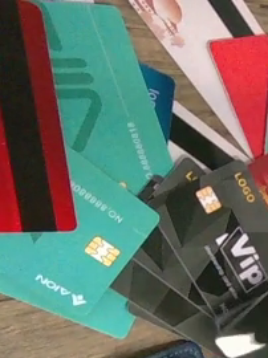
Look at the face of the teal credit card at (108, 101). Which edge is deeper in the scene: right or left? the right edge
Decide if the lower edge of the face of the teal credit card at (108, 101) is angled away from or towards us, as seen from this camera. towards us
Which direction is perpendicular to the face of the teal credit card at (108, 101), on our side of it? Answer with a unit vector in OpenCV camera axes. x=0.34, y=-0.19, z=-0.92
